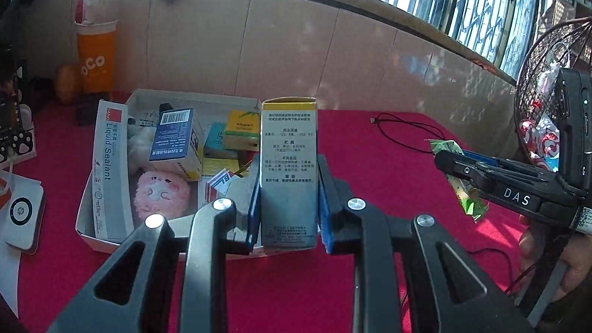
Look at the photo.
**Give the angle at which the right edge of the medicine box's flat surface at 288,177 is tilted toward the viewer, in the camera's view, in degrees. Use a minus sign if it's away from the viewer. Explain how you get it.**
Normal (right, down, forward): (-0.01, 0.04, -1.00)
Result: 2

